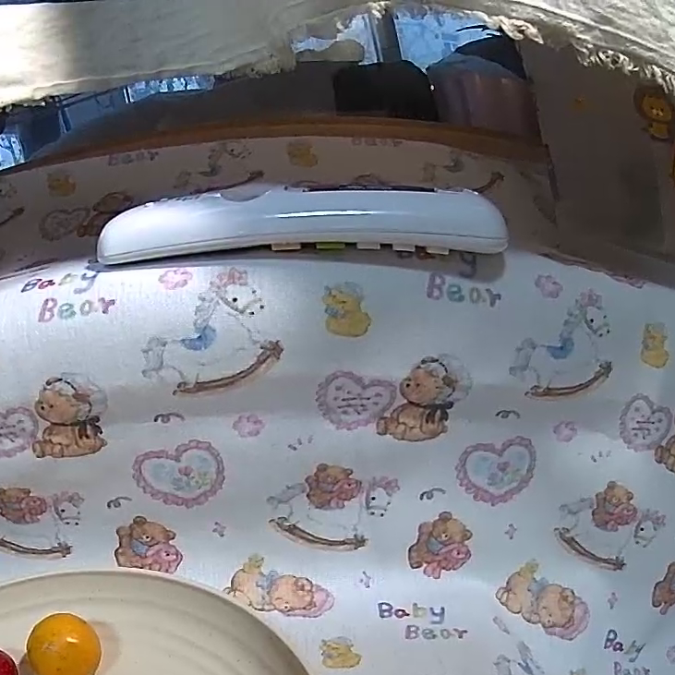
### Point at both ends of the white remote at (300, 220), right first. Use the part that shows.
(509, 230) and (92, 245)

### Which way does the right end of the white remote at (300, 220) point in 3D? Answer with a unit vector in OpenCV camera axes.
x=1.00, y=-0.03, z=-0.01

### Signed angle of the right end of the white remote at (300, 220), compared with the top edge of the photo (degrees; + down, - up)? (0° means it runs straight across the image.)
-2

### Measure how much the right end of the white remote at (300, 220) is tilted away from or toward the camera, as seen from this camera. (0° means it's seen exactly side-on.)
3 degrees toward.

